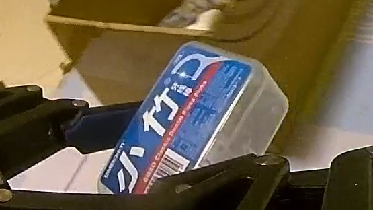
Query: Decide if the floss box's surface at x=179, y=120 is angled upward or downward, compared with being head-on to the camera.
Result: Upward.
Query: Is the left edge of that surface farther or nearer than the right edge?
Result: Farther.
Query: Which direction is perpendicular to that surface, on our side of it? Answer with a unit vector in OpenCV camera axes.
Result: (-0.54, -0.53, -0.65)
